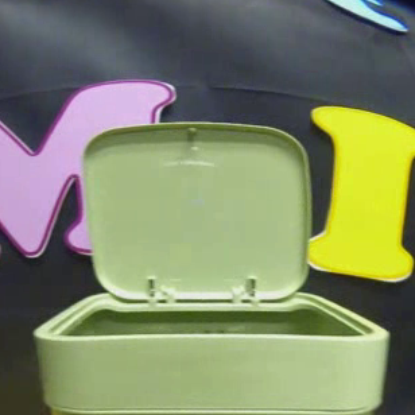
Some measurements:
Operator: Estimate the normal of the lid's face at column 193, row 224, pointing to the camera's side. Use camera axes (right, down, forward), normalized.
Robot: (0.04, -0.08, -1.00)
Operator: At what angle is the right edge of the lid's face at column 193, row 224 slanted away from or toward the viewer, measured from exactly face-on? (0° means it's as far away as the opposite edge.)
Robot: 1° away
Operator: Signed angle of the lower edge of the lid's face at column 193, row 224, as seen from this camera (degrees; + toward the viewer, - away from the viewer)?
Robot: 2
